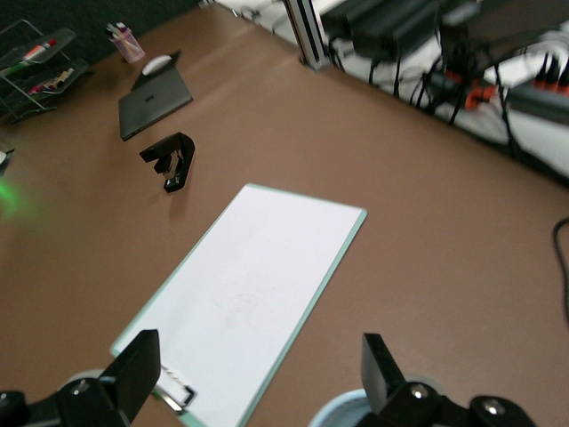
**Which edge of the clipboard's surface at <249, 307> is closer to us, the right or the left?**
Right

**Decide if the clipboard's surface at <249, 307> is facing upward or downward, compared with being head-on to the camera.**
Up

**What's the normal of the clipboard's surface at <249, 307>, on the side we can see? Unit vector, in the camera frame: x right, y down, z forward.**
[-0.35, -0.65, -0.67]

